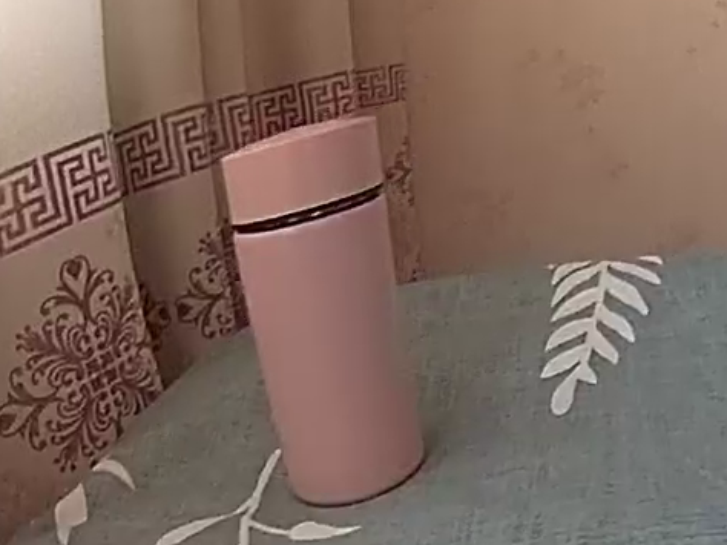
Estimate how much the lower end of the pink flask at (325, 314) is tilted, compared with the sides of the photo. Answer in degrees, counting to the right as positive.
10
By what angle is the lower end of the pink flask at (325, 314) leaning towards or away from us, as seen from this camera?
away by 16 degrees
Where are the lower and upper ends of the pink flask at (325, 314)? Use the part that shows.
(365, 501) and (297, 128)
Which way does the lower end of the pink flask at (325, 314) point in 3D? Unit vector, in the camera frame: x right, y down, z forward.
(0.19, 0.95, 0.24)
